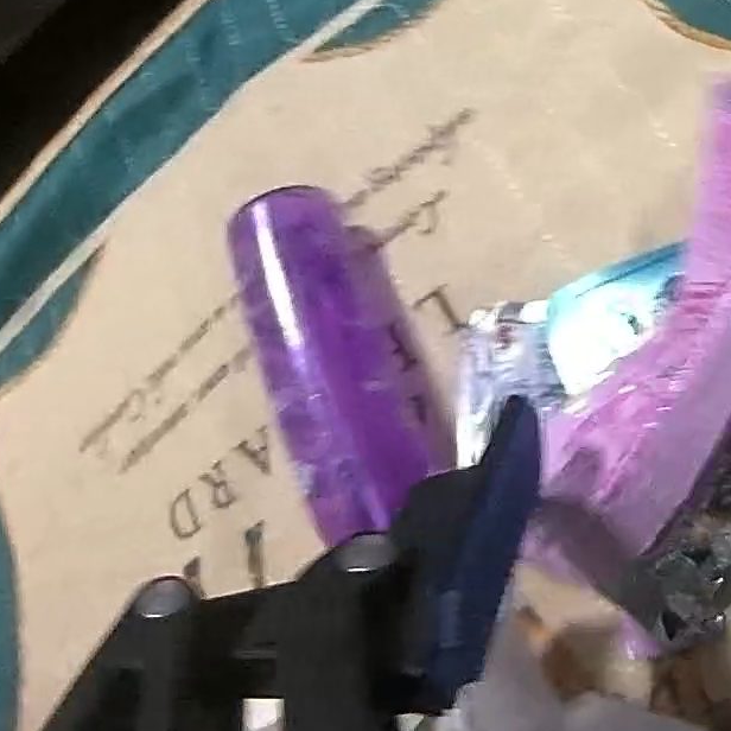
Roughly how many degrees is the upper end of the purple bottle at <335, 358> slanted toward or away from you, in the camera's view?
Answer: Away from me by 21 deg
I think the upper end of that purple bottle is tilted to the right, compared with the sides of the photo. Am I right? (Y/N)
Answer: N
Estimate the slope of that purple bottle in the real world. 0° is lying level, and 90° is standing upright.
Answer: 4 deg
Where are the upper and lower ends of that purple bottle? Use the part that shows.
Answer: <283, 188> and <401, 522>
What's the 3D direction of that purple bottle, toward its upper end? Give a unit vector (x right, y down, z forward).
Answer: x=-0.33, y=-0.89, z=0.32
